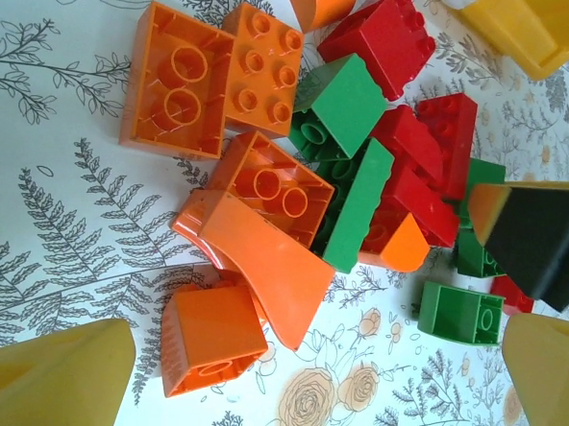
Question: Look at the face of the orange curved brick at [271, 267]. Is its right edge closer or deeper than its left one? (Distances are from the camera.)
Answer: Deeper.

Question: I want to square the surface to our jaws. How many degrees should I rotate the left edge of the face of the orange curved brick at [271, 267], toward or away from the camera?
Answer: Turn it 39° away from the camera.

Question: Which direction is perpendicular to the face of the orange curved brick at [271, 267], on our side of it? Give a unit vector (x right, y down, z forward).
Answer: x=0.56, y=0.06, z=-0.83

